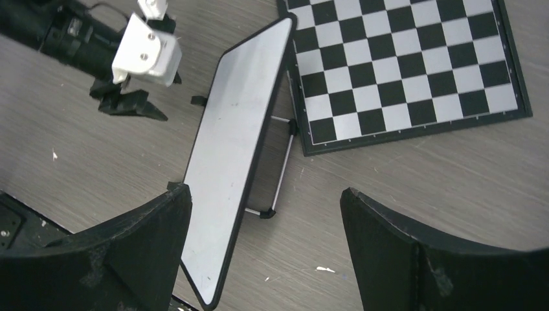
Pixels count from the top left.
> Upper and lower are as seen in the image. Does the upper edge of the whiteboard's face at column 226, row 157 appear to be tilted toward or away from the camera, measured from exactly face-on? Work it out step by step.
Normal (right, down, forward): [-0.80, -0.25, -0.55]
Result: Away.
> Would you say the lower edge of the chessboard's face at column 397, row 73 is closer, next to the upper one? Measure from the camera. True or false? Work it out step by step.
Normal (right, down, forward): [-0.10, -0.09, -0.99]
Result: True.
